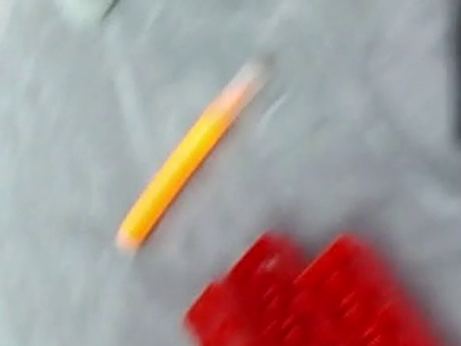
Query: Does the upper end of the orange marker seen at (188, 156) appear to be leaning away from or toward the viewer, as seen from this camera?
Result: toward
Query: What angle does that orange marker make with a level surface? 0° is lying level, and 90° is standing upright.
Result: 1°
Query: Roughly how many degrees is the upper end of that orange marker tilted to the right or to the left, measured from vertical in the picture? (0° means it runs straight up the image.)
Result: 37° right
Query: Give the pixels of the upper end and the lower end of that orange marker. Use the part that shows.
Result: (262, 66) and (122, 249)
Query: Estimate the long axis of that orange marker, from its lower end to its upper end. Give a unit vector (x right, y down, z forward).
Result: (0.64, -0.70, -0.32)
